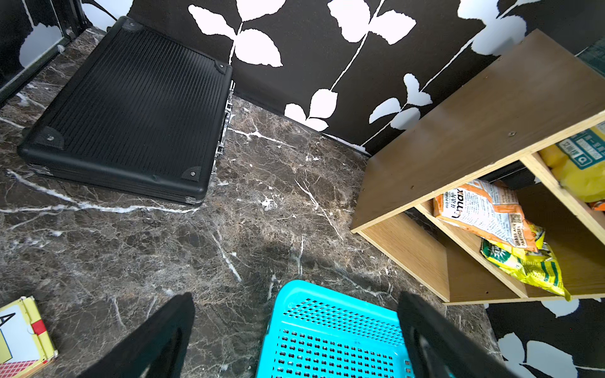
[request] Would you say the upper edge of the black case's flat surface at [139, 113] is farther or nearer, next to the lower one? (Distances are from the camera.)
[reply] farther
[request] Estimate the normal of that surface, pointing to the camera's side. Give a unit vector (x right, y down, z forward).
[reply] x=0.51, y=-0.43, z=-0.75
